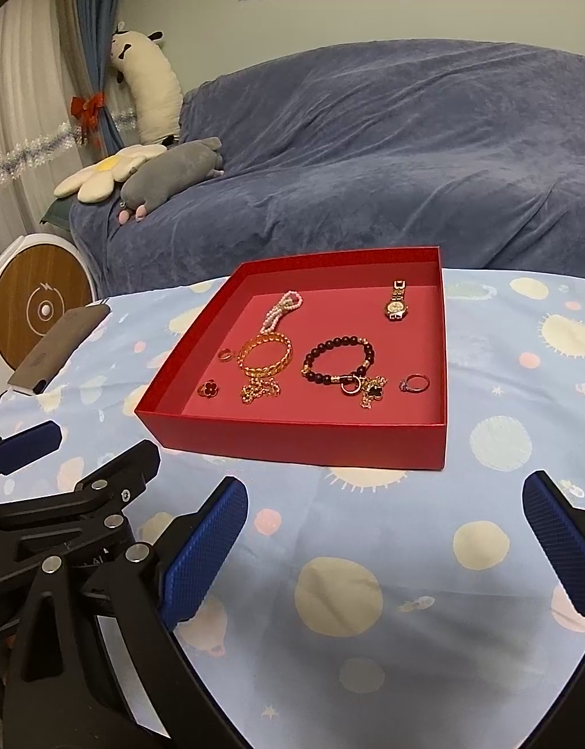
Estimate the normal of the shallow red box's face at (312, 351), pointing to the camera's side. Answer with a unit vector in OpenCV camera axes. [-0.28, -0.70, -0.66]
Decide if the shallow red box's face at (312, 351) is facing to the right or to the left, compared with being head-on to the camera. Left
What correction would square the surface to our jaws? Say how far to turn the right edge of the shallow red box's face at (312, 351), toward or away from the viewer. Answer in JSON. {"turn": "away", "degrees": 6}
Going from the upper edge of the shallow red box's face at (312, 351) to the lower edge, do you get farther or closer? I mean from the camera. Closer
